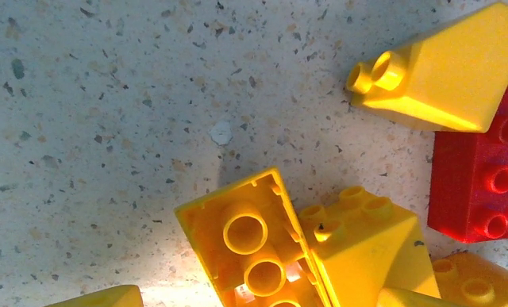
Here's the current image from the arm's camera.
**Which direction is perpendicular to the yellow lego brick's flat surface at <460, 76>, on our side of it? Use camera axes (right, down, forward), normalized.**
x=0.13, y=0.10, z=-0.99

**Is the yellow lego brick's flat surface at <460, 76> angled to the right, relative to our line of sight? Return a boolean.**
True

